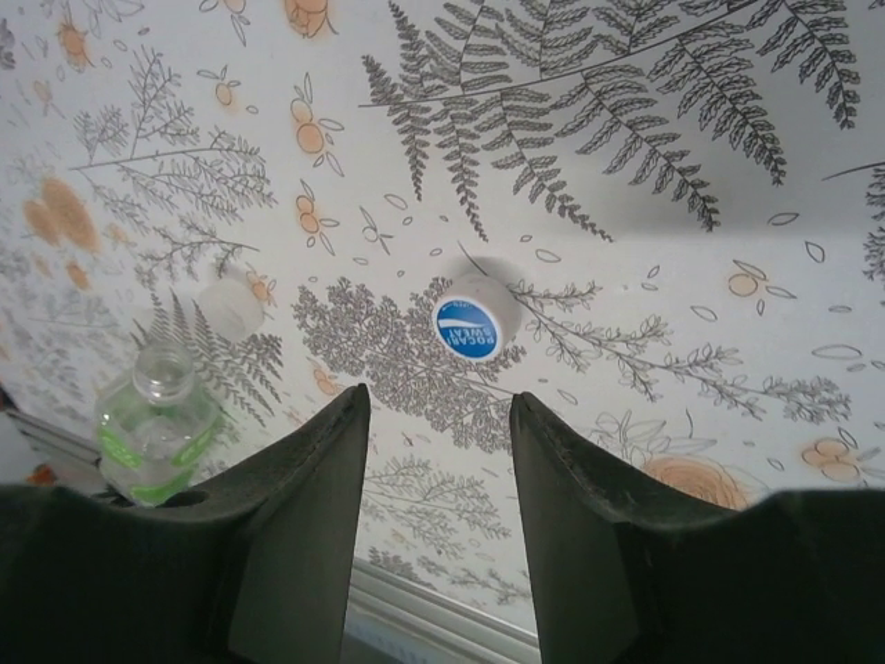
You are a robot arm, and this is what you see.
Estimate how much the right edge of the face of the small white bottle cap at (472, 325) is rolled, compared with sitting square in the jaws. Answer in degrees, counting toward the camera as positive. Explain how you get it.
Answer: Normal (right, down, forward): (-0.48, 0.50, -0.72)
Line between the fingertips: (1.00, 0.00, -0.01)
Result: 28
